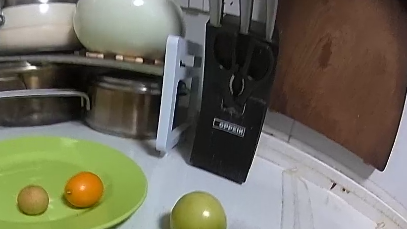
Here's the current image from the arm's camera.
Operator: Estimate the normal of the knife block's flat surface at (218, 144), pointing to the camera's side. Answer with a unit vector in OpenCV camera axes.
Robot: [-0.13, 0.03, -0.99]
